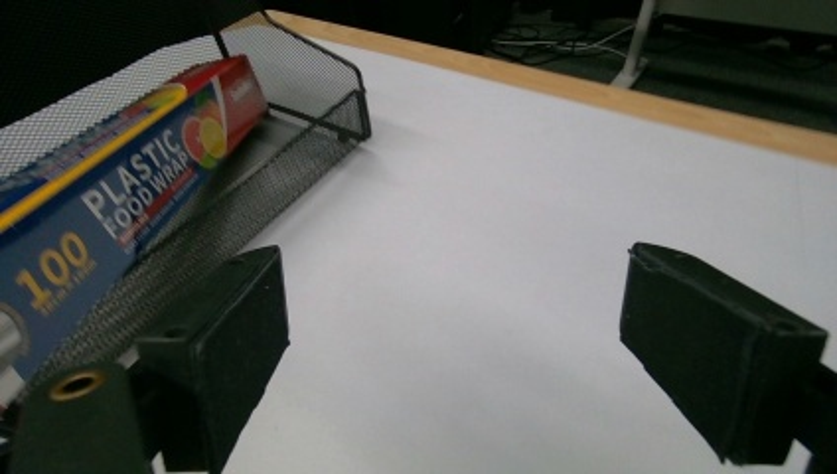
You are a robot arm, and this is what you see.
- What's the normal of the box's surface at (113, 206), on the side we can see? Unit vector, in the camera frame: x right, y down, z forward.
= [0.96, -0.06, -0.27]
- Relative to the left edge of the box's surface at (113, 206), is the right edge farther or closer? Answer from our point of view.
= Farther.
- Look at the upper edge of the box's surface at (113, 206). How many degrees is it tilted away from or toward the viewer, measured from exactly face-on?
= 7° away from the viewer.
